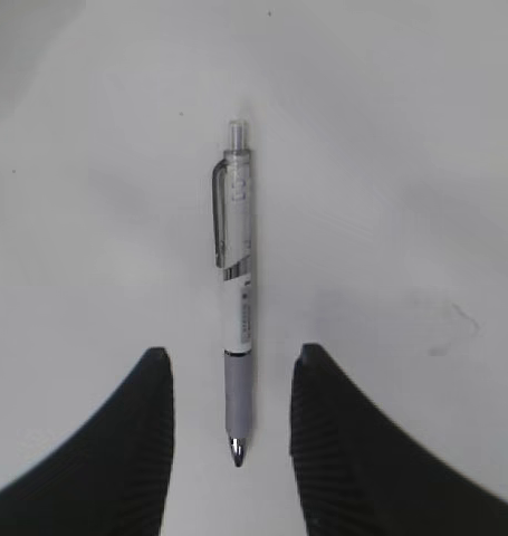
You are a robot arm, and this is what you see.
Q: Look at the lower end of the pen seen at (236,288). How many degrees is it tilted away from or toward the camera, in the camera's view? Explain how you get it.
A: Ends: lower (241,466); upper (230,121)
Axis, upper to lower (right, down, forward): (0.02, 0.96, 0.26)
Result: 19 degrees away from the camera
